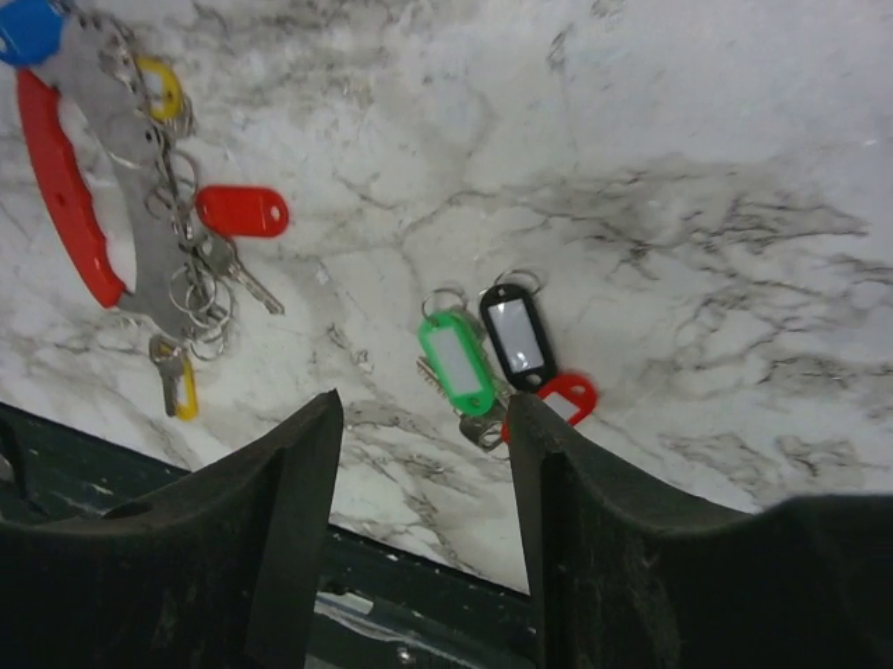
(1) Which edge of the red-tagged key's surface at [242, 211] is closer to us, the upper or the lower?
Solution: upper
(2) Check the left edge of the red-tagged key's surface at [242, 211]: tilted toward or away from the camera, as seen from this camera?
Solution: away
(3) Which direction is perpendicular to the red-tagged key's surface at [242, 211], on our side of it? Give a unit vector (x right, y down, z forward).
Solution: [-0.36, 0.37, -0.86]
